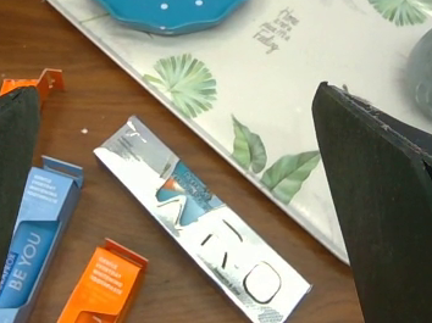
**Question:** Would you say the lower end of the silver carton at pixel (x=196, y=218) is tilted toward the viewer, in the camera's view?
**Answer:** yes

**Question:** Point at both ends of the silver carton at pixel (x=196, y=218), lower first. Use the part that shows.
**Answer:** (x=290, y=316) and (x=113, y=131)

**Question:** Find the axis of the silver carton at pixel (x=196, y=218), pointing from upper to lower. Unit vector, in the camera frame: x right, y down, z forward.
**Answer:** x=0.72, y=0.67, z=-0.18

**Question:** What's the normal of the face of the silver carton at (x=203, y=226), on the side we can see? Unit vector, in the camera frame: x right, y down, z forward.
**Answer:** x=0.08, y=-0.34, z=-0.94

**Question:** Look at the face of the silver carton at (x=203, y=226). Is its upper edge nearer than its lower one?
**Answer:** no

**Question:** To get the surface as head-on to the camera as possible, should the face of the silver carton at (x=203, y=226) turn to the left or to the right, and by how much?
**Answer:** turn it 3 deg left

